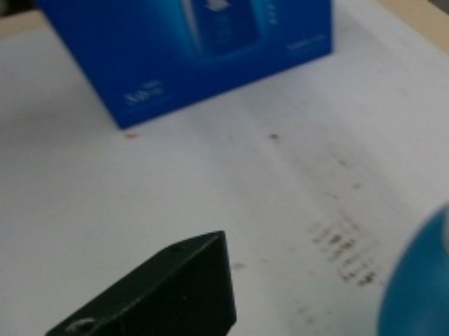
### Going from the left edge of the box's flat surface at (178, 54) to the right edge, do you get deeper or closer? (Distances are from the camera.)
deeper

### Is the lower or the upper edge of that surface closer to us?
upper

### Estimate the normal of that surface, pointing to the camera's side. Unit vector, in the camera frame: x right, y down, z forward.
(0.39, 0.63, -0.67)

